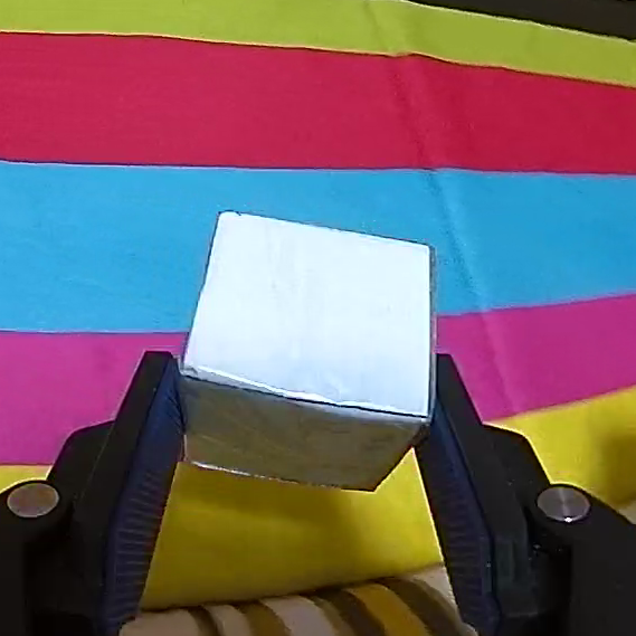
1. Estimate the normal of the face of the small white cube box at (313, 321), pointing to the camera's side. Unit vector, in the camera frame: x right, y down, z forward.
(0.12, -0.41, -0.90)
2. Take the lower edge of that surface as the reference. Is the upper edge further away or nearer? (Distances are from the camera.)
Further away
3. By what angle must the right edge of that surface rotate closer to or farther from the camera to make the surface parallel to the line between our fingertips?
Turn it 4° closer to the camera
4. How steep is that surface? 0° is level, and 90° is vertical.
11°
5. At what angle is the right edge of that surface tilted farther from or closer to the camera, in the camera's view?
7° farther
